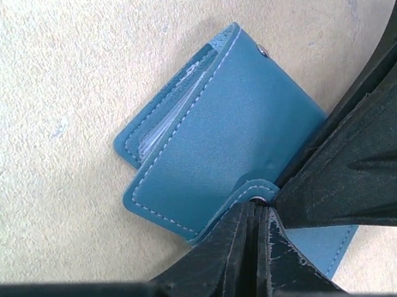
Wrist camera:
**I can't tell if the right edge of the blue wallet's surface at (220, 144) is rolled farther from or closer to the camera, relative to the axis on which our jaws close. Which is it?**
Farther from the camera

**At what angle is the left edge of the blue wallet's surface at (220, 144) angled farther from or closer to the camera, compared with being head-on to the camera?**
23 deg closer to the camera

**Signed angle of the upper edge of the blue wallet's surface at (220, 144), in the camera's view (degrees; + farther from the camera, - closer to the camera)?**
-6

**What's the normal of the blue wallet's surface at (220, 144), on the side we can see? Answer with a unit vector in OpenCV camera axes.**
(0.33, 0.10, -0.94)

